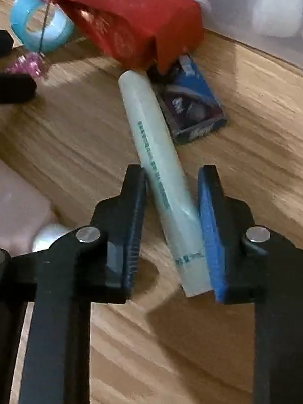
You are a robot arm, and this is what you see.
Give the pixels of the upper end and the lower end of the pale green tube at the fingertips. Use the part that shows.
<131, 70> and <203, 292>
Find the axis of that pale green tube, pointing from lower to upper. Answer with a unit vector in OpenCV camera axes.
x=-0.26, y=-0.91, z=0.32
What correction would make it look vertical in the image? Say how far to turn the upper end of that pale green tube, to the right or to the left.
Turn it to the right by 18°
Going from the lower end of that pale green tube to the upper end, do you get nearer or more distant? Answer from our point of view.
More distant
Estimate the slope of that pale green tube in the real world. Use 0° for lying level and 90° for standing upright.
1°
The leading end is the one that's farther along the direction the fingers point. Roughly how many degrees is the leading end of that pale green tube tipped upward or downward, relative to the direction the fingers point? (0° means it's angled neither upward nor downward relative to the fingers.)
Upward by 37°
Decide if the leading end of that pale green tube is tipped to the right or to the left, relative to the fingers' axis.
To the left
